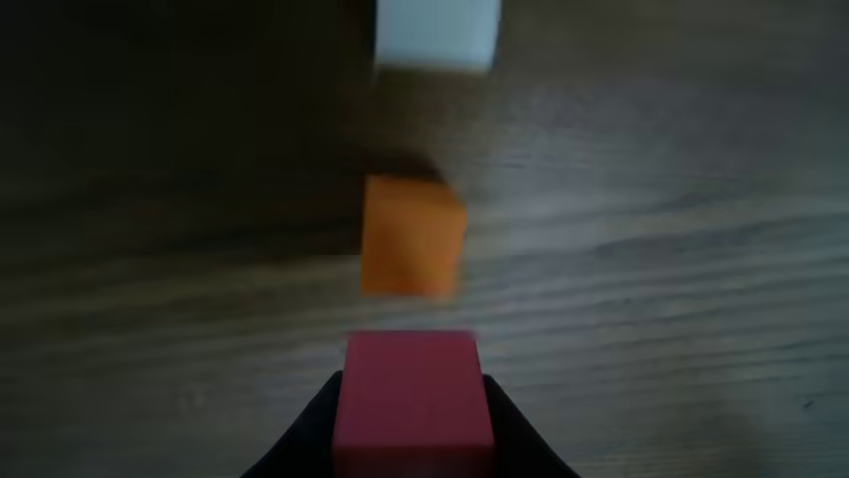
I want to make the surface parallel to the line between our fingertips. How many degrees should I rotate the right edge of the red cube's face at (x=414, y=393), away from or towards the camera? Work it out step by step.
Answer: Normal (right, down, forward): x=0.04, y=-0.86, z=-0.51
Line between the fingertips: x=1.00, y=0.01, z=-0.04
Result: turn it 3 degrees towards the camera
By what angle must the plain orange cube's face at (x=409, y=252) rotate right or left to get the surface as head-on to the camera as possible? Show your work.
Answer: Normal (right, down, forward): x=0.09, y=0.33, z=-0.94
Result: turn it 3 degrees left
